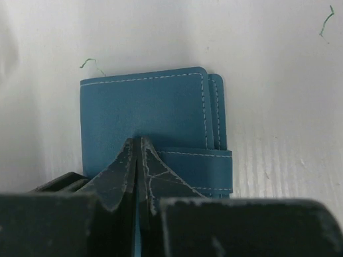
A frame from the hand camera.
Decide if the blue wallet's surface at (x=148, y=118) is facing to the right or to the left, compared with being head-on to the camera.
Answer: left
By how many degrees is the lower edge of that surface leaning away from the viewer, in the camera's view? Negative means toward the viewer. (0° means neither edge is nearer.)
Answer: -1
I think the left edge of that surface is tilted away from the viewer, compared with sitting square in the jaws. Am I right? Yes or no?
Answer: yes
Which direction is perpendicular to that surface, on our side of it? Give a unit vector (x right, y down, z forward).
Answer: (-0.17, 0.01, -0.99)
